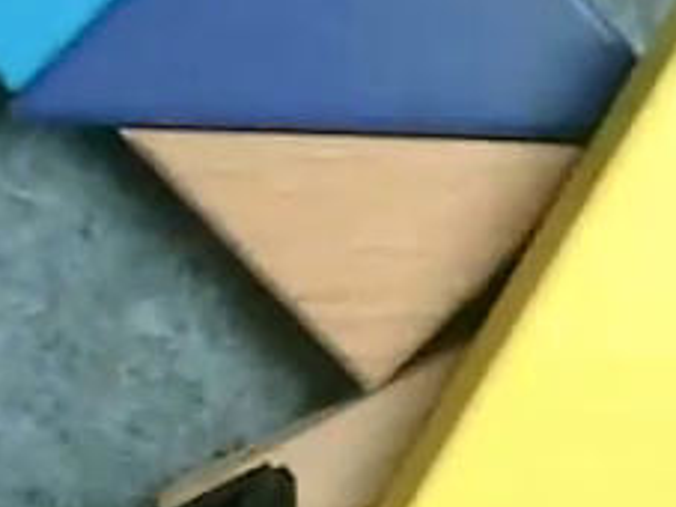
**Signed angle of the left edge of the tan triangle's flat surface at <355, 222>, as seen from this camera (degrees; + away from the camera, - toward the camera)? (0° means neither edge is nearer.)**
-5

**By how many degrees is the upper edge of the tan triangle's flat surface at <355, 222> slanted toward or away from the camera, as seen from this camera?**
Toward the camera by 3°.

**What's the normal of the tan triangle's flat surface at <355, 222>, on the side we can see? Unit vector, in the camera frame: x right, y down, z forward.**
[0.07, 0.08, -0.99]

